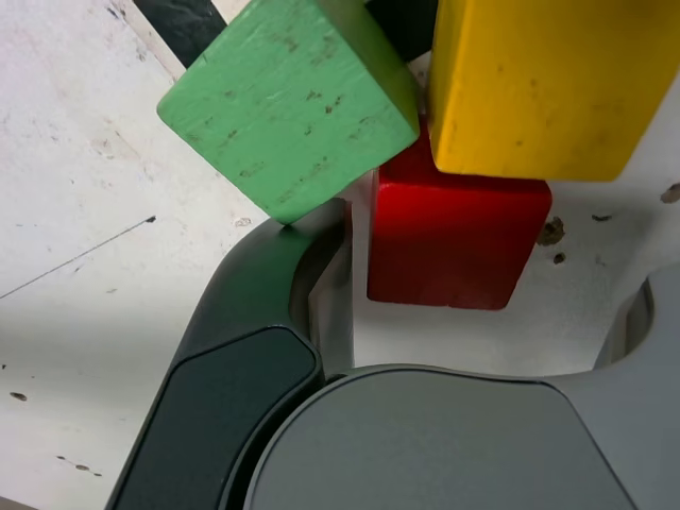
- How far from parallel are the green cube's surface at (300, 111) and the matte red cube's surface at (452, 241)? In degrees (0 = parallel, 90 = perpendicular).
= 8°.
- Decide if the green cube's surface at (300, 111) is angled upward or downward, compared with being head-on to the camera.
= Down.
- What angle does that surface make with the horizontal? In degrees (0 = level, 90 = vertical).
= 2°.
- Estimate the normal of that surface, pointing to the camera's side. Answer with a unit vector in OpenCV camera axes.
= (-0.05, 0.69, -0.72)
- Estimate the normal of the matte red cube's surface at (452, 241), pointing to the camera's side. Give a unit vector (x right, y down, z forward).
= (-0.05, 0.59, -0.80)
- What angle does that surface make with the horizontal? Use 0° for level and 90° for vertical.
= 7°.
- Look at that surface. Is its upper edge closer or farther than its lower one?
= Closer.
